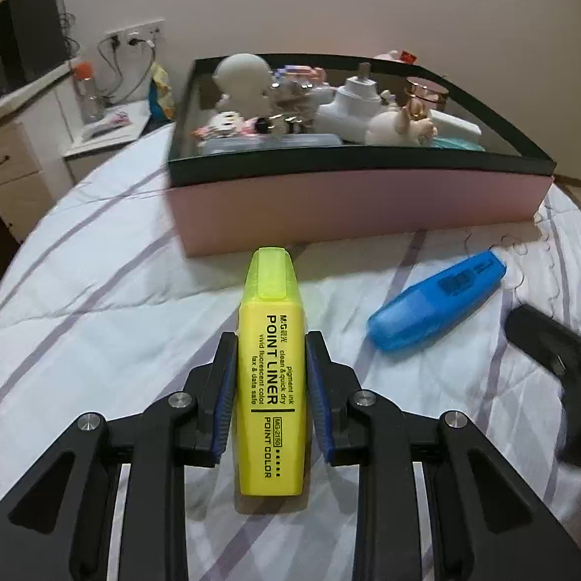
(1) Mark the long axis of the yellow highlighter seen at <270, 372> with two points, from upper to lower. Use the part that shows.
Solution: <272, 247> and <269, 495>
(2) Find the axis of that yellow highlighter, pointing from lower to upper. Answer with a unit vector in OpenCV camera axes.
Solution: [-0.02, -0.88, 0.48]
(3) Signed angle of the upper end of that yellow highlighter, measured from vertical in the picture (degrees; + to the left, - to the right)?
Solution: -1
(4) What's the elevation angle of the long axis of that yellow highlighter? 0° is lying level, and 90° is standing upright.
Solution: 7°.
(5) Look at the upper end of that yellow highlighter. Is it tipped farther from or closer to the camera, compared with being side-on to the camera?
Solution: Farther.
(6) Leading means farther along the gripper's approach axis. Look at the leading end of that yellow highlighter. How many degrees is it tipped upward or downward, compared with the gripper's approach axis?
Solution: 41° up.
